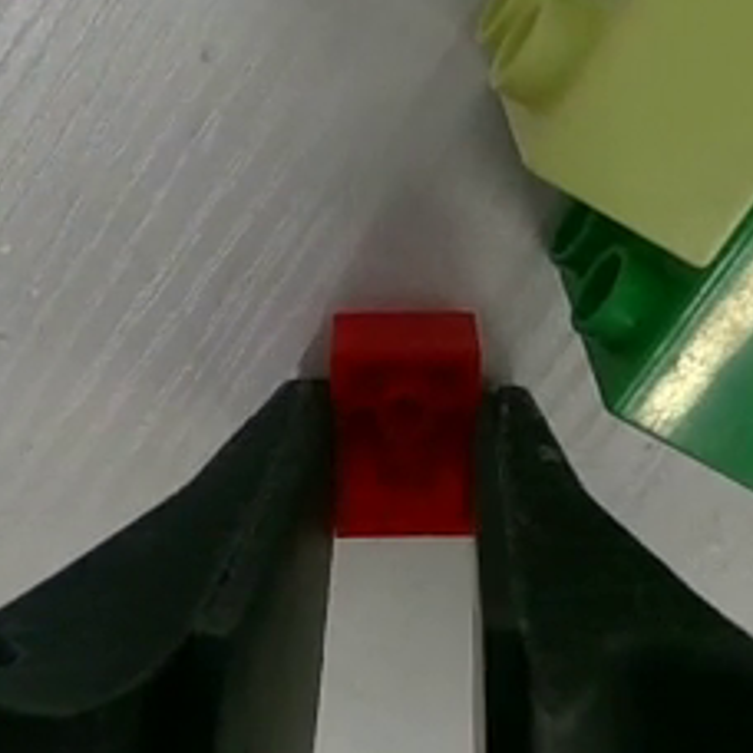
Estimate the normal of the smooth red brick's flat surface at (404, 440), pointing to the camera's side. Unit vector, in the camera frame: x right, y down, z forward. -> [-0.05, 0.39, -0.92]
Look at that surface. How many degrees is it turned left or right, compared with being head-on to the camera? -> 2° left
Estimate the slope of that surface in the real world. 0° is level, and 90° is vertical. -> 7°
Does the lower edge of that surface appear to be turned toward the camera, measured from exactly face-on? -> No
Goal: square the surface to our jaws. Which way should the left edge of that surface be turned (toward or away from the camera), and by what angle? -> 0°
